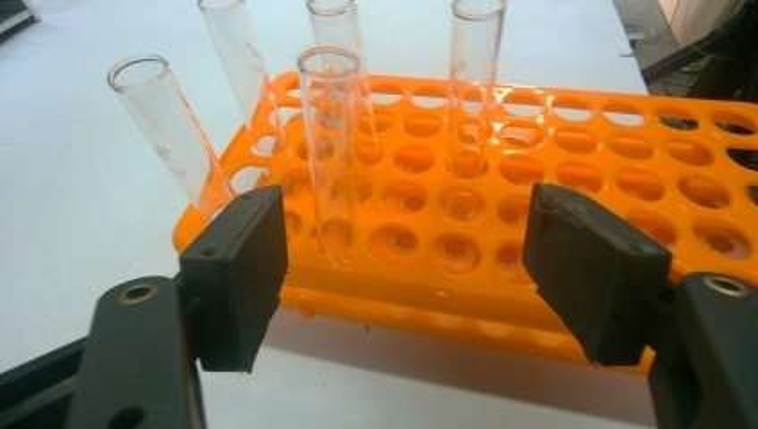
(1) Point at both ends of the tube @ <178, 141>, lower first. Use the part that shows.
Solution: <221, 212> and <128, 59>
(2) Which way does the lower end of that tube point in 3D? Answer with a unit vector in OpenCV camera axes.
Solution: [0.01, 0.56, 0.83]
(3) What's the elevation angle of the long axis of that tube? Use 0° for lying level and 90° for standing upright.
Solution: 85 deg.
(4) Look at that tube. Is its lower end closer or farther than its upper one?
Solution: Farther.
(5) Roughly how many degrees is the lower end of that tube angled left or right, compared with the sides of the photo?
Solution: Right by 31 deg.
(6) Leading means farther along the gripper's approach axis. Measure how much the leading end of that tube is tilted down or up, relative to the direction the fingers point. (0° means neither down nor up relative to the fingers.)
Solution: Down by 52 deg.
